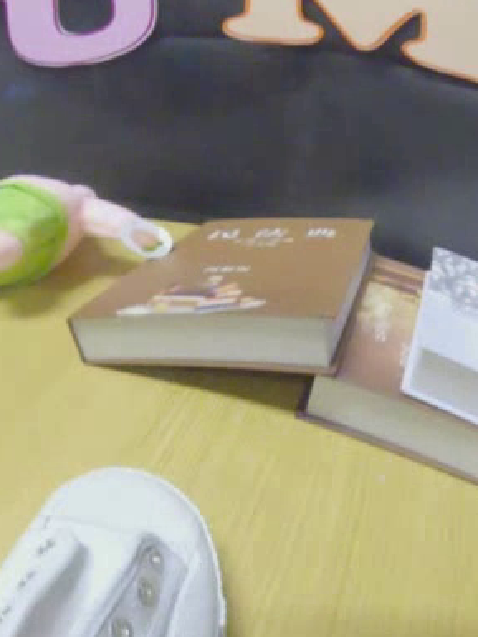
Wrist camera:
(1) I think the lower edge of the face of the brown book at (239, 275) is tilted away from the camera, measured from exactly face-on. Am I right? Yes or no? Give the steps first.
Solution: Normal (right, down, forward): (-0.15, -0.90, -0.41)
Result: No
